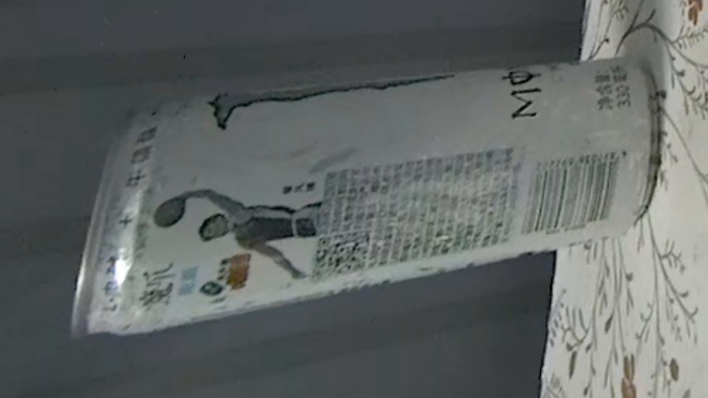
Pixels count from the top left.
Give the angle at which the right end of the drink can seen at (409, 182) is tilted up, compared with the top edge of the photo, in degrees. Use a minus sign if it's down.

9

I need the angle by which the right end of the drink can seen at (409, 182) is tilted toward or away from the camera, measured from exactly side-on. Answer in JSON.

{"direction": "away", "degrees": 7}

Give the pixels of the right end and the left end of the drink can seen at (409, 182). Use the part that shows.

(659, 142) and (87, 233)

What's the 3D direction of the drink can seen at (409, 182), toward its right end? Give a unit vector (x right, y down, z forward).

[1.00, -0.02, 0.08]

